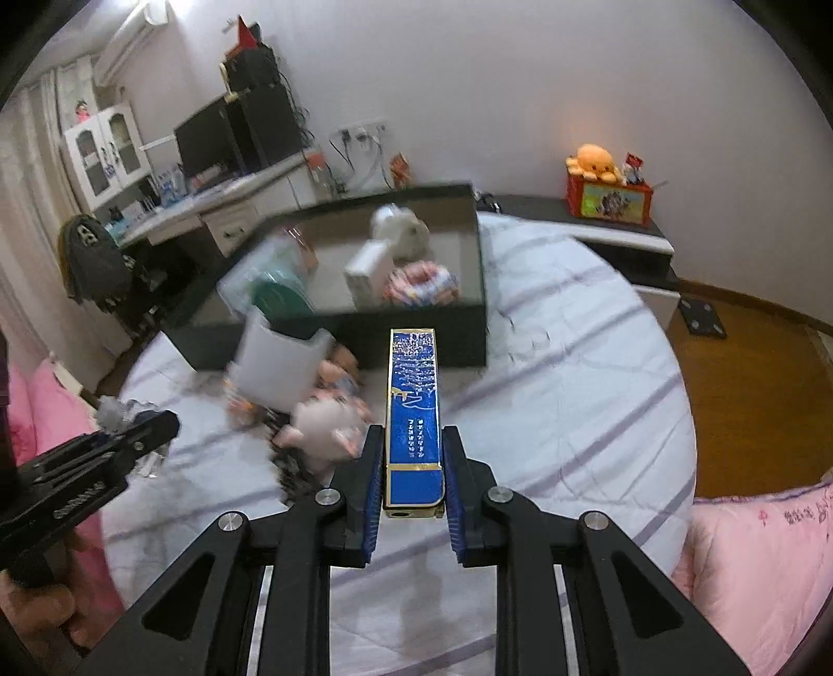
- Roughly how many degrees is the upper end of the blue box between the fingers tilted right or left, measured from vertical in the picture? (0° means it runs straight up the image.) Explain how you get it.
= Ends: upper <412, 329>; lower <415, 517>
Result: 1° left.
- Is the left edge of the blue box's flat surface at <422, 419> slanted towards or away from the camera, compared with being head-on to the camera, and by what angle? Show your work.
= Normal (right, down, forward): (0.02, -0.72, -0.69)
Result: 2° towards the camera.
